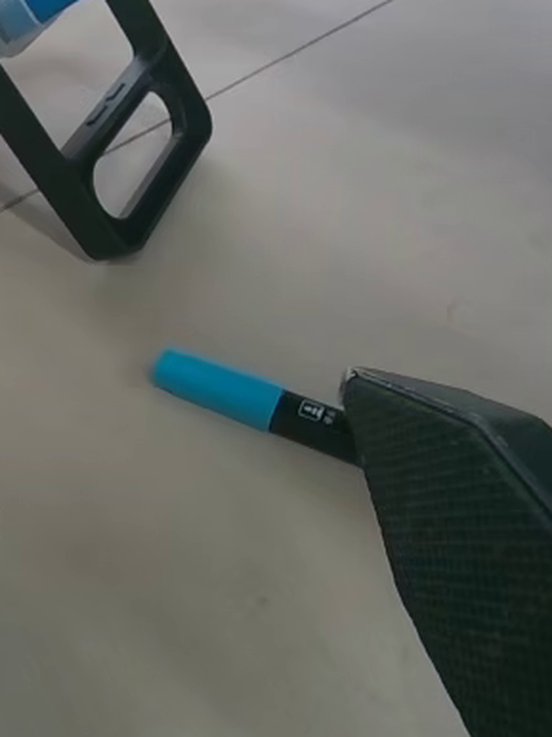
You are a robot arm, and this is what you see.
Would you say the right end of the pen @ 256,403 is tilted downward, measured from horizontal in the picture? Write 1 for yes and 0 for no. 1
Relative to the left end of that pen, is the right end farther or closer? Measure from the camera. Closer
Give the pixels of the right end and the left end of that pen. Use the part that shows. 362,448 and 157,362
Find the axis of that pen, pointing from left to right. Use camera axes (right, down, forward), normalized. [0.91, 0.37, -0.19]
